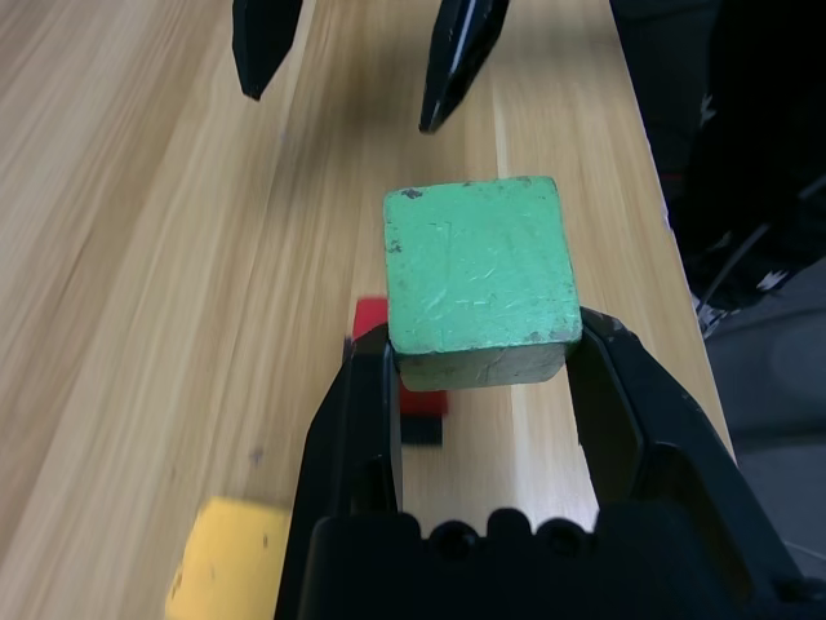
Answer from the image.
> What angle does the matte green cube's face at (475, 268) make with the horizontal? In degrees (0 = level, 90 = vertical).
8°.
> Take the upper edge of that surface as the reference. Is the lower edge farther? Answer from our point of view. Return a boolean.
False
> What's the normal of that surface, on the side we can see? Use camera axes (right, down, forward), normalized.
[-0.10, -0.35, -0.93]
